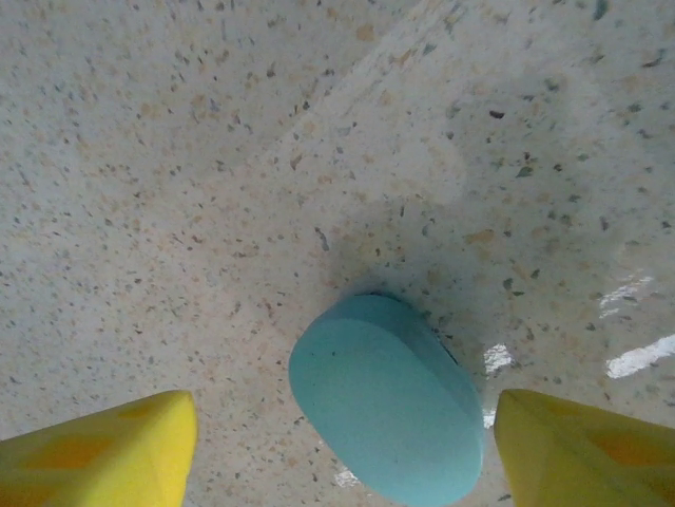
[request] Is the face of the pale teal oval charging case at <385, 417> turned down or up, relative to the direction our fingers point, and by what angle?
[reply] 10° up
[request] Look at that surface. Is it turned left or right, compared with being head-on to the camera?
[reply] left
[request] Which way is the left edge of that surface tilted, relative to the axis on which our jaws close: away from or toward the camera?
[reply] away from the camera
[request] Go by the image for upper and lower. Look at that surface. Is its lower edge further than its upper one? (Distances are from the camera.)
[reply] yes
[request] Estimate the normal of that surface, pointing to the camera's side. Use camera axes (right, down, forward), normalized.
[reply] (-0.38, 0.26, -0.89)
